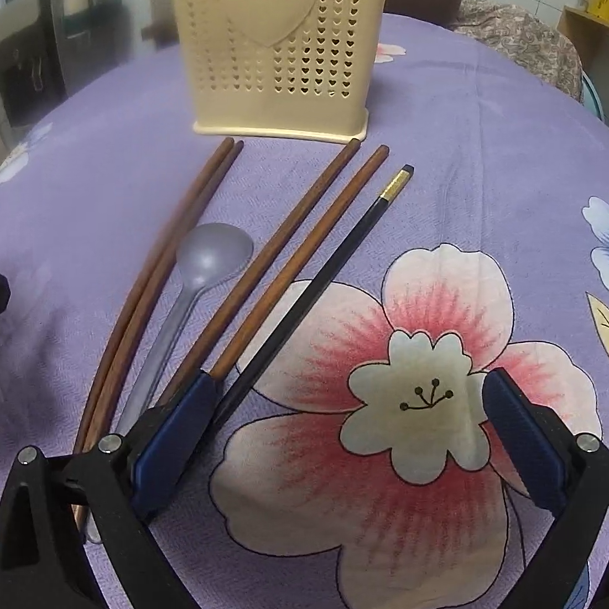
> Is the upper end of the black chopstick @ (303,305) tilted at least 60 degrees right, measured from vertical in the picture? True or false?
false
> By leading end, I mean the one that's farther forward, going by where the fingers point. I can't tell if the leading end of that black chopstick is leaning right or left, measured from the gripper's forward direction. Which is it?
right
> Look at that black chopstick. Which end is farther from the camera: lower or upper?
upper
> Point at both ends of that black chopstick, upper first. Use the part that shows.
(411,166) and (198,445)
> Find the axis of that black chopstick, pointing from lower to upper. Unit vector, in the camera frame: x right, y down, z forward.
[0.56, -0.72, 0.41]
